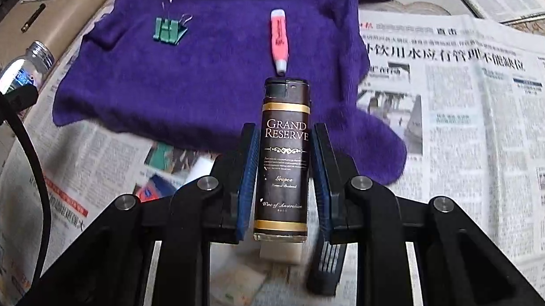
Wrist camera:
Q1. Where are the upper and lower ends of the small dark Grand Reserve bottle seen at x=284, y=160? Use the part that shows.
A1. x=288, y=78 and x=279, y=241

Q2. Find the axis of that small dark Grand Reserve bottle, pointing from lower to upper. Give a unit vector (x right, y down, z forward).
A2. x=0.06, y=-0.98, z=0.21

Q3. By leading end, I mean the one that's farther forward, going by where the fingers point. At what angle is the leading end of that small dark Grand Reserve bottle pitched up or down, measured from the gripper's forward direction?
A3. up by 44°

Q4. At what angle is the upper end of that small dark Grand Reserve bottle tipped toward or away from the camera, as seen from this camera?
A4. away from the camera by 12°

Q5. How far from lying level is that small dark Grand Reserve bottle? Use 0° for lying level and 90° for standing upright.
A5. 9°

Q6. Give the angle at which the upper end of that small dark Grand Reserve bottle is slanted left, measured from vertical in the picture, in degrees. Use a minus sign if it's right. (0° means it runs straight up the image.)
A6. -3

